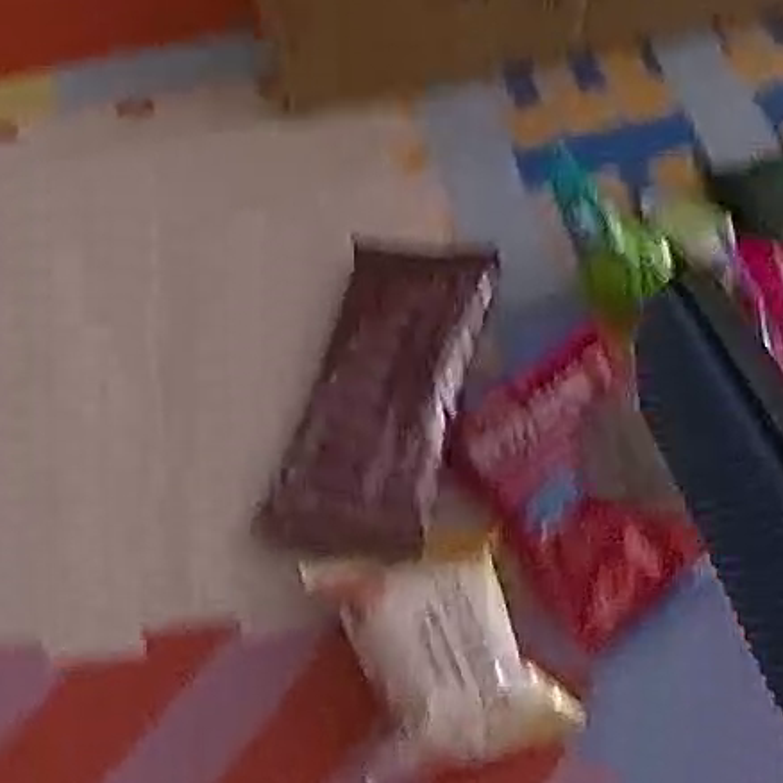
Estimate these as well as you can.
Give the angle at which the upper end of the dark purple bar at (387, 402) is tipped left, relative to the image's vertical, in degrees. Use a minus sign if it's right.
-17

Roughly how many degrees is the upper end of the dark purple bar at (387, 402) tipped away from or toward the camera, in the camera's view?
Away from the camera by 26 deg

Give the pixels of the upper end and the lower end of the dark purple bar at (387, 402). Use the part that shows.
(436, 231) and (334, 572)

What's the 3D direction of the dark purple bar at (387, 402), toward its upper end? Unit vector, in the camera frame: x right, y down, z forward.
[0.24, -0.87, 0.44]

